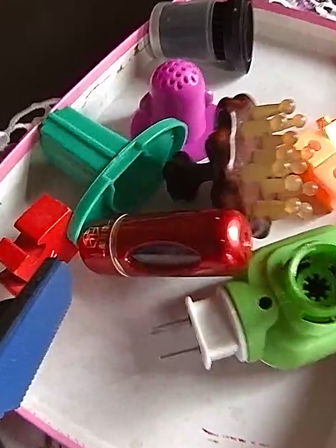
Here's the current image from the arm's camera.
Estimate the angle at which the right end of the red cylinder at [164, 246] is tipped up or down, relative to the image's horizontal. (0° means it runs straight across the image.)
Up by 1°.

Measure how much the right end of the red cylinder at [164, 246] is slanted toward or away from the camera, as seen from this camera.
Toward the camera by 28°.

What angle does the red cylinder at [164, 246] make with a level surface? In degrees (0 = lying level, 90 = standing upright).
21°.

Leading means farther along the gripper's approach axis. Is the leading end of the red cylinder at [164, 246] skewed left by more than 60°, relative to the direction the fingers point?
Yes.

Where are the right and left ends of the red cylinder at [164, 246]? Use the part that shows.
[252, 242] and [77, 246]

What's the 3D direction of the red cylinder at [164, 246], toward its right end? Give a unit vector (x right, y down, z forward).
x=0.90, y=-0.05, z=-0.44

